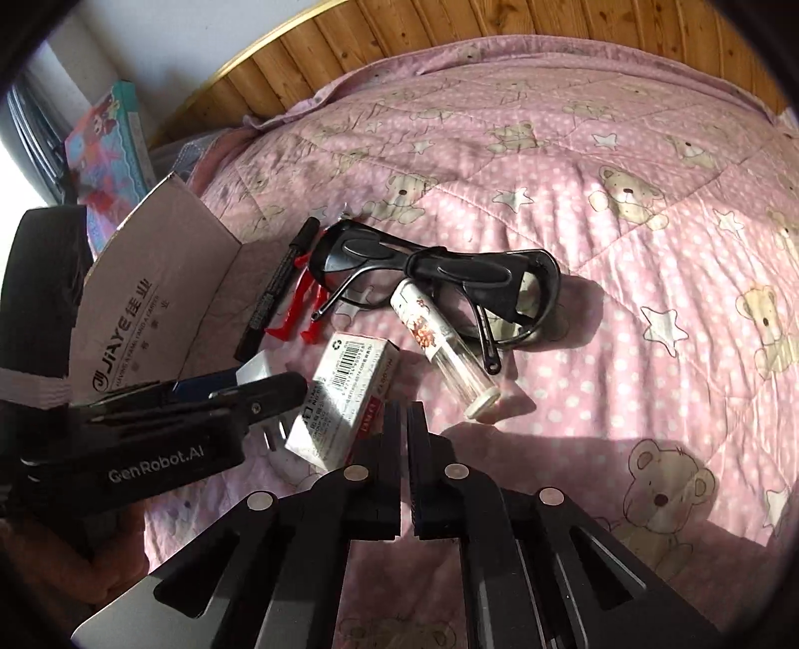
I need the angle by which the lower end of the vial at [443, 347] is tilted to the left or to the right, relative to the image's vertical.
Right by 37°.
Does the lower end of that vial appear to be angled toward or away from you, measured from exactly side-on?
Toward.
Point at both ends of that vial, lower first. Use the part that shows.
[489, 410] and [395, 285]
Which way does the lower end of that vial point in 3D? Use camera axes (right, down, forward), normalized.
[0.48, 0.68, -0.56]
